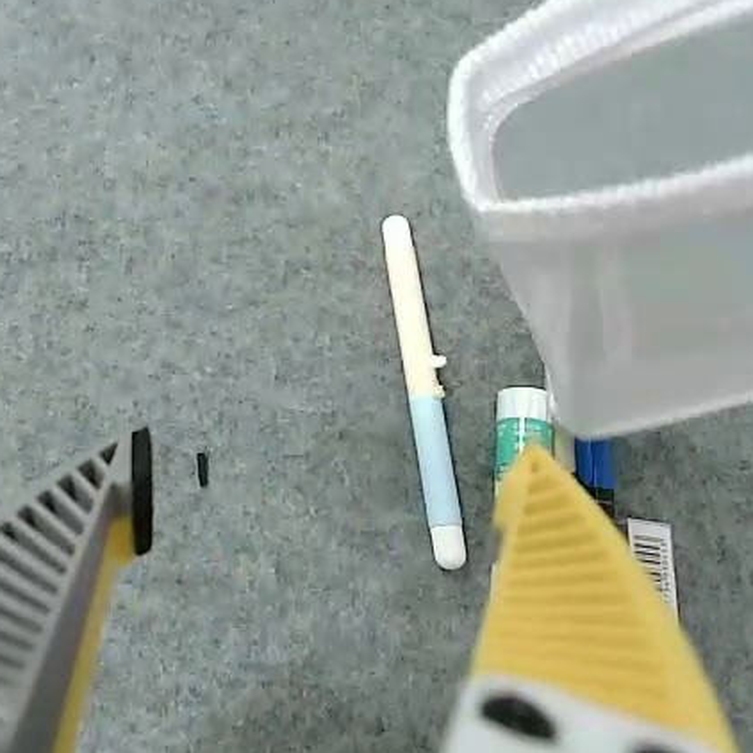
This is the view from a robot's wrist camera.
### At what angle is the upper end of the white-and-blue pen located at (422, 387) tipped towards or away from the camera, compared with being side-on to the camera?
17 deg away from the camera

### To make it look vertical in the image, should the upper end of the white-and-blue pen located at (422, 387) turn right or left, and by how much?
turn it 9 deg right

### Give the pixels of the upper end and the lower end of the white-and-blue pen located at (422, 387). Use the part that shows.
(394, 215) and (453, 568)

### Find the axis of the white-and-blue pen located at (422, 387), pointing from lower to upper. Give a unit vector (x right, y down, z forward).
[-0.12, -0.95, 0.30]

